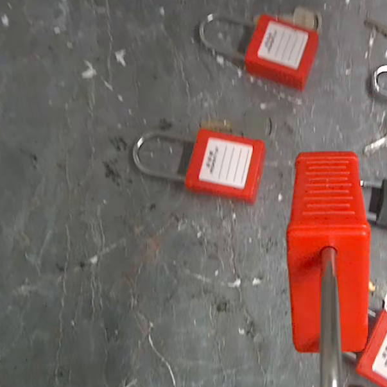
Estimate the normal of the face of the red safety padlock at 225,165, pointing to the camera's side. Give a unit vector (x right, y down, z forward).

(-0.23, -0.23, -0.95)

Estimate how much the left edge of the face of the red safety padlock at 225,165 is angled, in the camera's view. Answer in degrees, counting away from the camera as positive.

10

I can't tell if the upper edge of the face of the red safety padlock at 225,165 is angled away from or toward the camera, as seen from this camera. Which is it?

away from the camera

